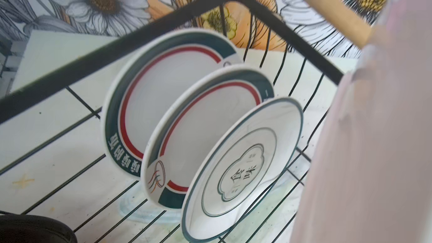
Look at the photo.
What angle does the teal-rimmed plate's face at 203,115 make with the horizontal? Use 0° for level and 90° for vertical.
80 degrees
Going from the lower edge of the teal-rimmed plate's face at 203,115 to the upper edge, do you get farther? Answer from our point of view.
no
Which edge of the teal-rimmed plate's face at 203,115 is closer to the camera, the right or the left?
left
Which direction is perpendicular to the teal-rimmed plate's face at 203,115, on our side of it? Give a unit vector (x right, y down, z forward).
(0.54, 0.54, -0.64)
